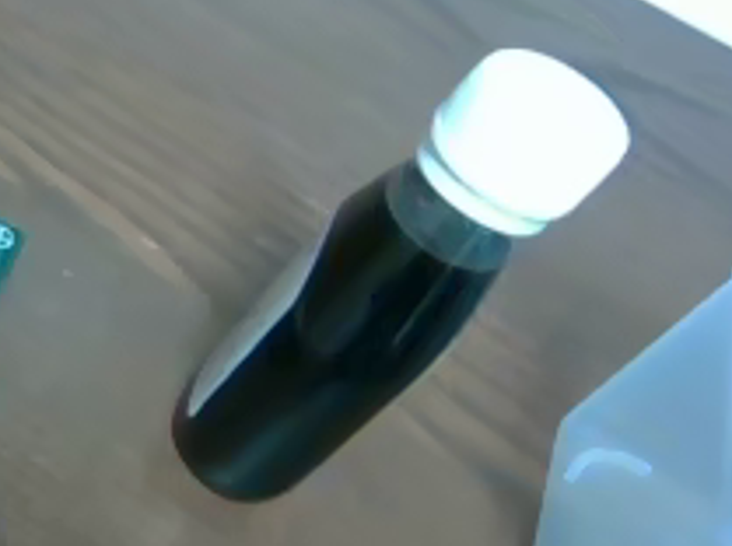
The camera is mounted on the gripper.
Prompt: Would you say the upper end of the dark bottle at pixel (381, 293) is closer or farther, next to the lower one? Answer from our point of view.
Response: Closer.

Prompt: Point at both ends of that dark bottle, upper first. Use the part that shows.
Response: (589, 81) and (200, 477)

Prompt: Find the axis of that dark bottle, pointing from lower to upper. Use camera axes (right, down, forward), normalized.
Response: x=0.57, y=-0.66, z=-0.49

